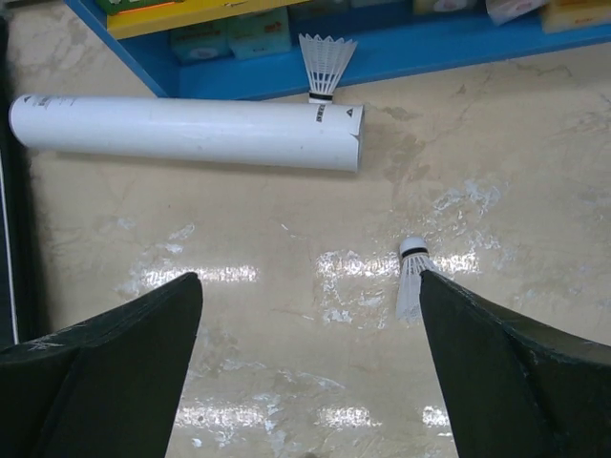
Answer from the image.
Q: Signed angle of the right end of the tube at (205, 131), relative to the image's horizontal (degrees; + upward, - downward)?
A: -3
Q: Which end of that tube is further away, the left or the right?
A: The left end.
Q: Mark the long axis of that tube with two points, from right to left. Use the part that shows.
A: (361, 140) and (9, 121)
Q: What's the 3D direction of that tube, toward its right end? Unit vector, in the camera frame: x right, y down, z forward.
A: x=0.98, y=0.09, z=-0.19
